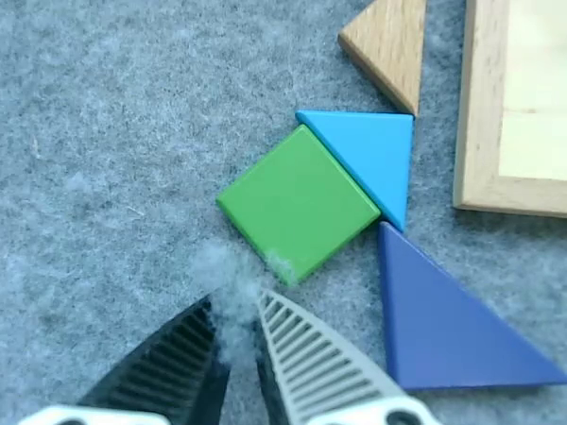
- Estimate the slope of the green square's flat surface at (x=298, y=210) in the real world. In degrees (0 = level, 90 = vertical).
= 2 degrees
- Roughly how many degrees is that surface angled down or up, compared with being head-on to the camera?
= 7 degrees up
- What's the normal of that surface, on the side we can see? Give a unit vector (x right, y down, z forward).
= (-0.03, -0.12, -0.99)
